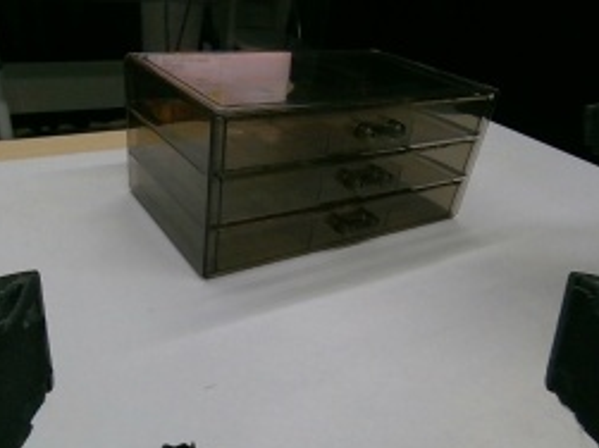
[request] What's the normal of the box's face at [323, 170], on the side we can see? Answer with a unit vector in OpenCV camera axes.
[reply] [0.57, 0.44, -0.69]
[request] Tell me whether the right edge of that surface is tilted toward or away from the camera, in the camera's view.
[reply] away
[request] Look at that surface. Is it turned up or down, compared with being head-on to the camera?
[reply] down
